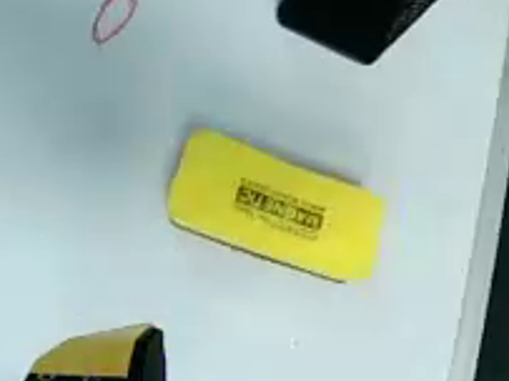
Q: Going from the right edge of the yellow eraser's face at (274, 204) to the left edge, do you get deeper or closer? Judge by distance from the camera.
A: Closer
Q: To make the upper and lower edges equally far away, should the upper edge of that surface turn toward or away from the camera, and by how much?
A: Turn it 10 deg toward the camera
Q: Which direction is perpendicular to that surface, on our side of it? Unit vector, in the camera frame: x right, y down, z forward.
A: [0.17, -0.20, -0.97]
